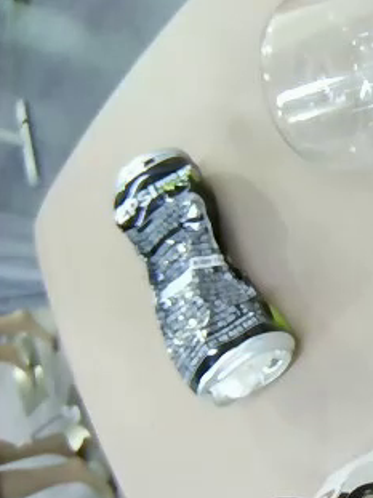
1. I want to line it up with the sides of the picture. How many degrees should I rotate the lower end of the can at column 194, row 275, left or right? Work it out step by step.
Ends: lower column 251, row 393; upper column 145, row 153
Result: Turn it left by 24°.
